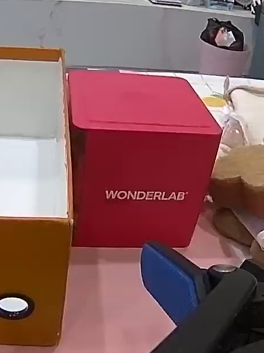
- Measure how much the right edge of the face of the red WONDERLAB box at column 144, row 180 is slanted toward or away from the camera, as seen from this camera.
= 11° away from the camera
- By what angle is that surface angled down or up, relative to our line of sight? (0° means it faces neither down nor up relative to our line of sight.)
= 37° down
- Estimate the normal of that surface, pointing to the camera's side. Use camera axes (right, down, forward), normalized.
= [0.13, 0.58, -0.80]
